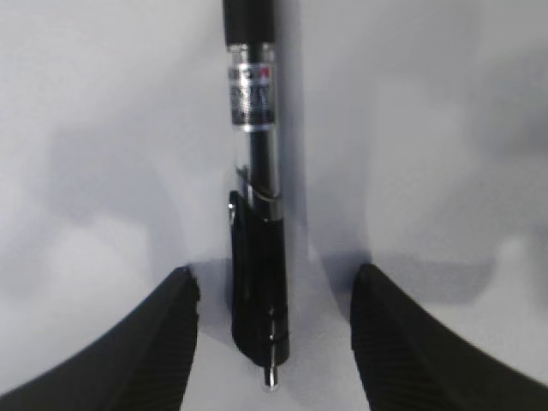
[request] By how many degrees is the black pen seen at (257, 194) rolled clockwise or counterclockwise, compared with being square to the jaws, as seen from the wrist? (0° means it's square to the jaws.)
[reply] 0 degrees
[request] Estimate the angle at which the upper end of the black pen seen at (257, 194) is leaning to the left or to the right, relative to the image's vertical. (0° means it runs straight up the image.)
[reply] Left by 1 degree
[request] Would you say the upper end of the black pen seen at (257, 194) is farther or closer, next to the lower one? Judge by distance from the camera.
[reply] Closer
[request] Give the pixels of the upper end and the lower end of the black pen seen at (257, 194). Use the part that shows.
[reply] (254, 0) and (259, 390)
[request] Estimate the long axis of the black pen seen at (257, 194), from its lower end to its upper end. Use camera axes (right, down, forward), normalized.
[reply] (0.00, -0.95, -0.32)
